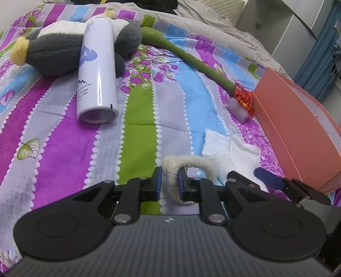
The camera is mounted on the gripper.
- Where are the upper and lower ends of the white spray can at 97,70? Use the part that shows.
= 100,16 and 99,124
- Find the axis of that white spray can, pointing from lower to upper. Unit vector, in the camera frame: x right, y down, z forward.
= [-0.23, -0.95, 0.21]
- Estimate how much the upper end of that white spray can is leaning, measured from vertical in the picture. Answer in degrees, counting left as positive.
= -1
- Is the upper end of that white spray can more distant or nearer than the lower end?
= More distant
